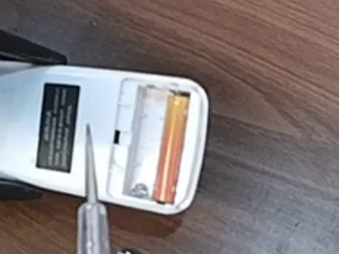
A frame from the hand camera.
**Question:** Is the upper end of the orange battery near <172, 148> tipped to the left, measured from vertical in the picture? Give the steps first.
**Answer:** Ends: upper <180, 93>; lower <162, 203>
Result: No

